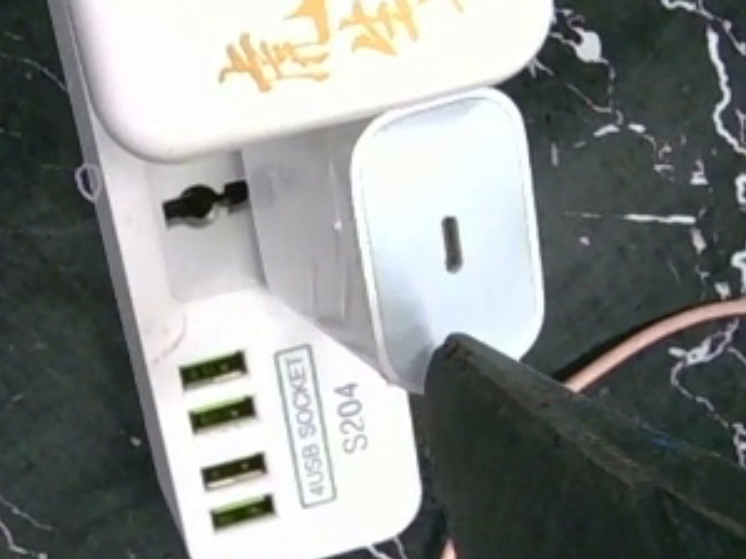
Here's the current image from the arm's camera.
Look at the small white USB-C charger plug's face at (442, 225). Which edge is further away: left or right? right
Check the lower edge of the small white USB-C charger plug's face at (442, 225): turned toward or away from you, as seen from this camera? away
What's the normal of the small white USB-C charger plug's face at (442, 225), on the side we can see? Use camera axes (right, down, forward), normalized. (0.42, 0.29, -0.86)
